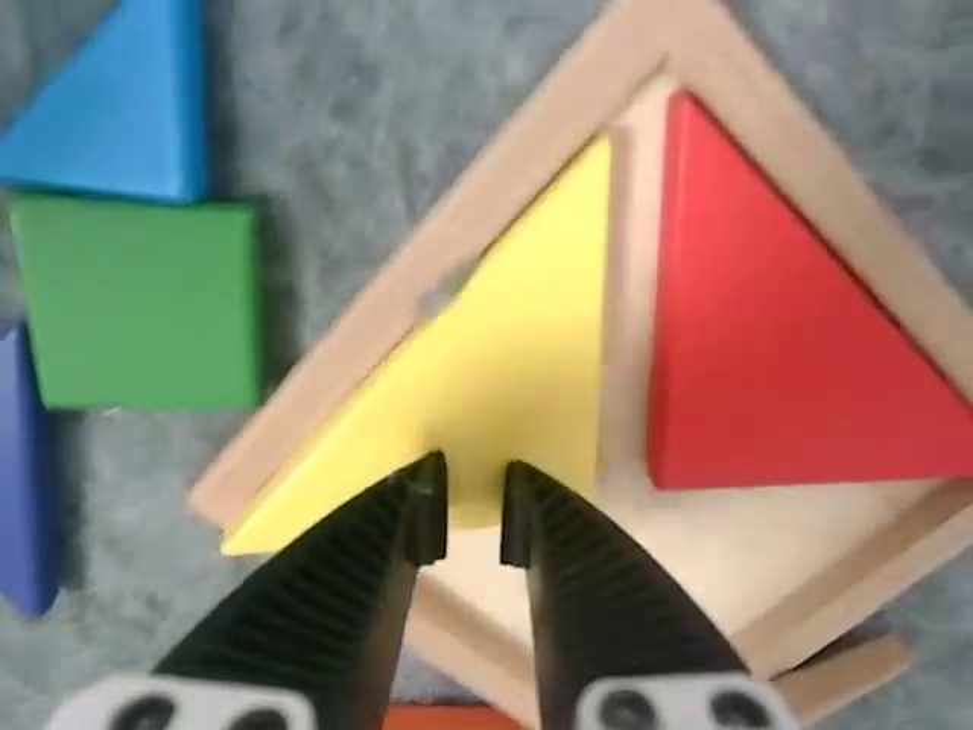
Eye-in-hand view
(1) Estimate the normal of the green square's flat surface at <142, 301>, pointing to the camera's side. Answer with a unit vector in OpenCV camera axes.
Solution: (0.08, 0.42, -0.91)
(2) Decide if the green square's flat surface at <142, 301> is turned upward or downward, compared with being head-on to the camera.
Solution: down
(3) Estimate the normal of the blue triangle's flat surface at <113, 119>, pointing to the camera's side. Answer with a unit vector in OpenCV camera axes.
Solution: (-0.02, 0.36, -0.93)
